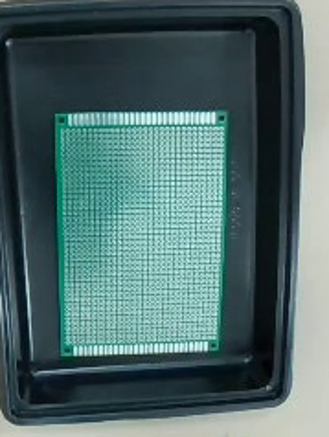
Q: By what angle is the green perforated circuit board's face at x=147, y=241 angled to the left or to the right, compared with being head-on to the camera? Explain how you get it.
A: Normal (right, down, forward): (0.15, 0.24, -0.96)
Result: 7° right
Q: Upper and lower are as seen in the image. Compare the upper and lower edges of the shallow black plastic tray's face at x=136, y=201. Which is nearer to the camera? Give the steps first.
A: Normal (right, down, forward): (0.15, 0.24, -0.96)
Result: upper
